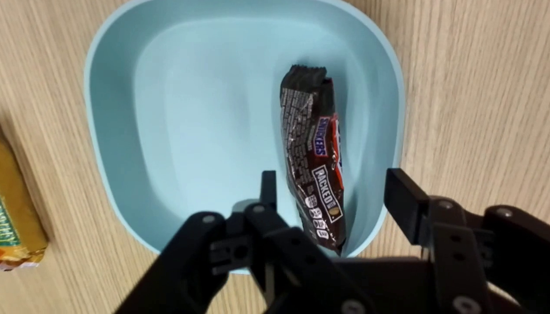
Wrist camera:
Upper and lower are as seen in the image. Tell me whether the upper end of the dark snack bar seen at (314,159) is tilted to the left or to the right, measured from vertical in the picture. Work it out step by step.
Ends: upper (301,64); lower (328,256)
Result: to the left
